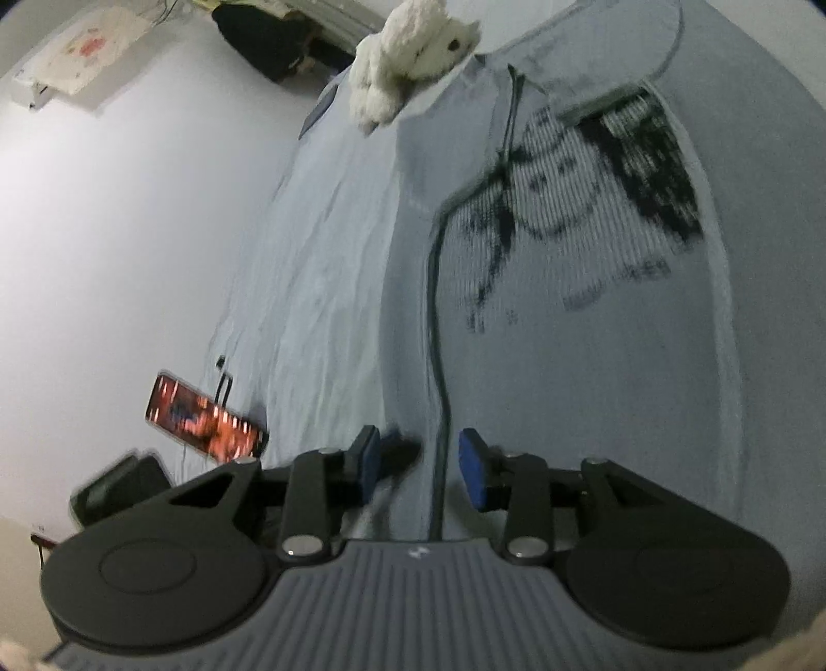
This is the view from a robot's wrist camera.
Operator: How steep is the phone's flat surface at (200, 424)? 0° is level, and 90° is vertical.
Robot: 70 deg.
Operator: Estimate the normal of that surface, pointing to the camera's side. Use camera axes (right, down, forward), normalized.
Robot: (0.25, -0.01, -0.97)
